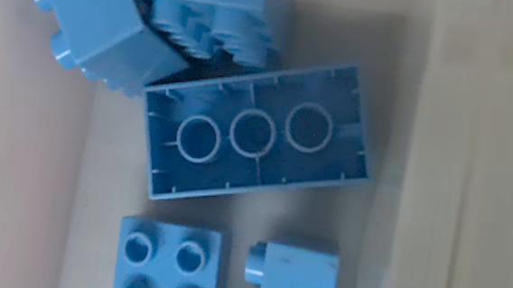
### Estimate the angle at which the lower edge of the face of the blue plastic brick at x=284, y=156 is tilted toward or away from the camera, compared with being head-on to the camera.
3° toward the camera

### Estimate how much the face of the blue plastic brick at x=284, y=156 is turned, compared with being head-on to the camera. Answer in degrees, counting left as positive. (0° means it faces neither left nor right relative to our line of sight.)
5

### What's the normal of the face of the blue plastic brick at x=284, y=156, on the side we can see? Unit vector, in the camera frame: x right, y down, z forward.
x=-0.13, y=-0.07, z=-0.99

